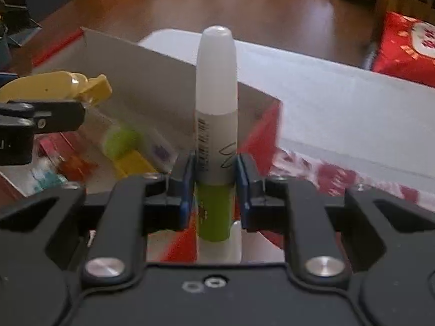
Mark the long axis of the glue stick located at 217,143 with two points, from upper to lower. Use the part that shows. 219,26 and 214,259
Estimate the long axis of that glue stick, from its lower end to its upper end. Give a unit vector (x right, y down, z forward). (0.02, -0.97, -0.22)
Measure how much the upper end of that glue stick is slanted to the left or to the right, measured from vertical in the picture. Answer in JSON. {"direction": "right", "degrees": 1}
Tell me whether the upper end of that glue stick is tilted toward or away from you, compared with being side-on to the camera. Toward.
